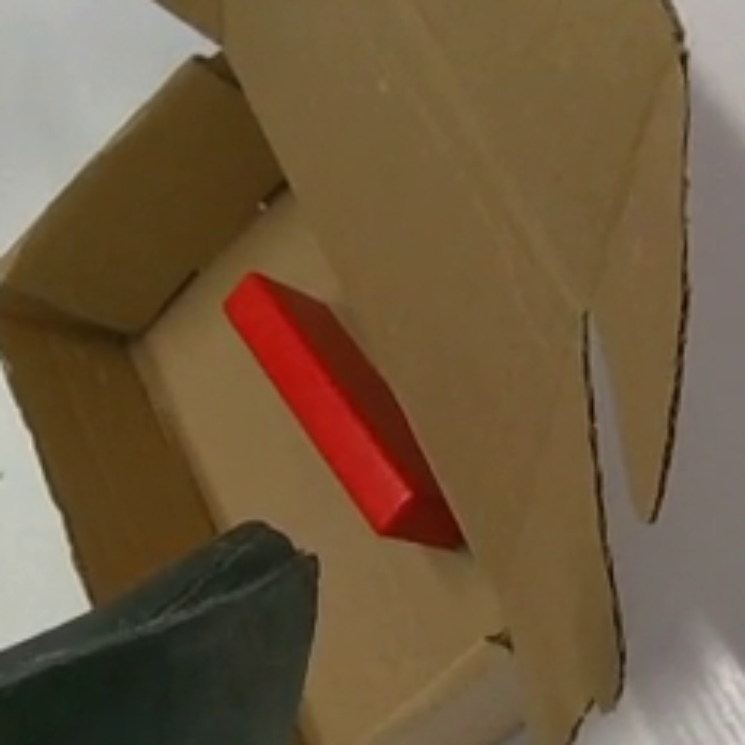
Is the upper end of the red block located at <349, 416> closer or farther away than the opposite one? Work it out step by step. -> Ends: upper <255, 271>; lower <441, 558>
Axis, lower to upper (right, down, forward): (-0.45, -0.67, 0.59)
Result: farther away
